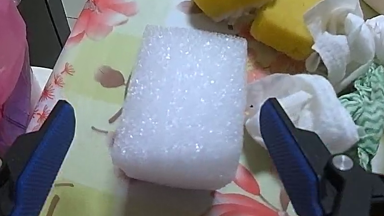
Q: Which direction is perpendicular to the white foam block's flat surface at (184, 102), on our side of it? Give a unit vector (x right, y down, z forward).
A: (0.12, -0.39, -0.91)
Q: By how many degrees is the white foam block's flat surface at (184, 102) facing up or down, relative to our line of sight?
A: 24° up.
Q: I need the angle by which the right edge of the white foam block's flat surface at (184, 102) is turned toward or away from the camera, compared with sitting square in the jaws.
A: 2° away.
